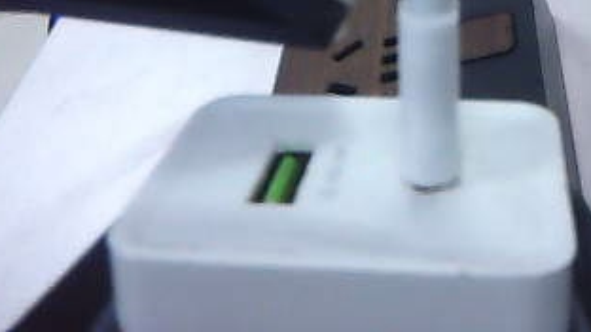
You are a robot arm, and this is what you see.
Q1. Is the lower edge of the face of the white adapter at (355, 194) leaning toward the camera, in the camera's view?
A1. Yes

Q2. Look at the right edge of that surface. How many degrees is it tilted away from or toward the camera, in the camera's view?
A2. 5° toward

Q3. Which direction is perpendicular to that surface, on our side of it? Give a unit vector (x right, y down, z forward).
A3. (-0.08, -0.81, -0.58)

